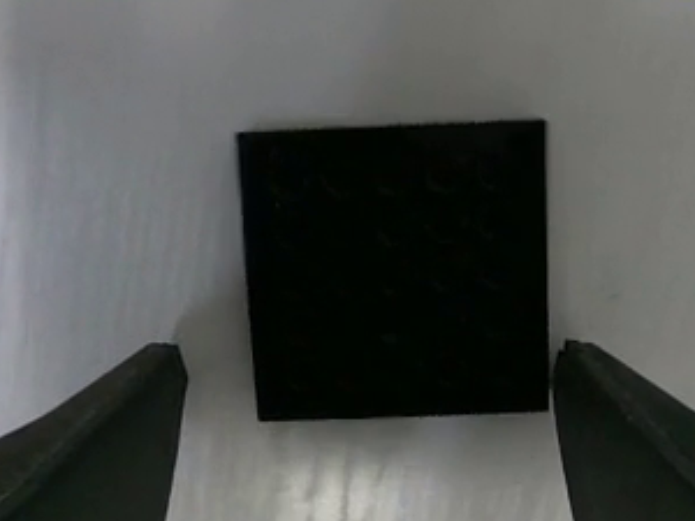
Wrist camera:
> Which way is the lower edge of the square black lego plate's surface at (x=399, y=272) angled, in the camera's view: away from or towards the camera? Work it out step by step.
Normal (right, down, forward): x=-0.05, y=0.25, z=-0.97
Result: Away from the camera.
